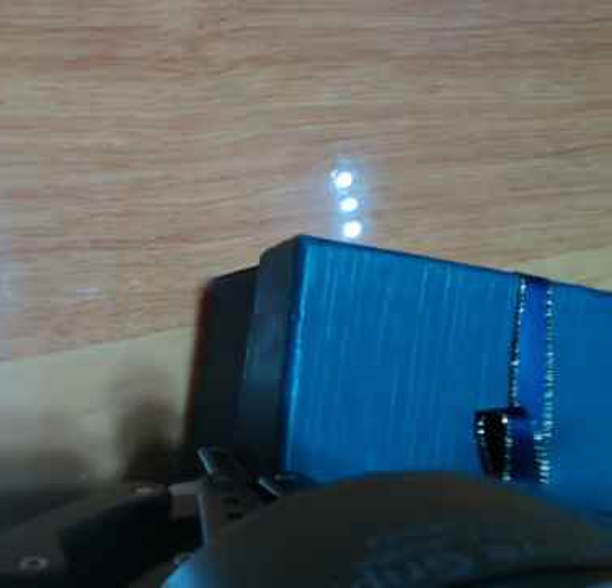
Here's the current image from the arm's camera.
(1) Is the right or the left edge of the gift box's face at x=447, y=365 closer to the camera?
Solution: The left edge.
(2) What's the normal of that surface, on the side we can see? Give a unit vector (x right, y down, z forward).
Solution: [0.45, -0.13, -0.88]
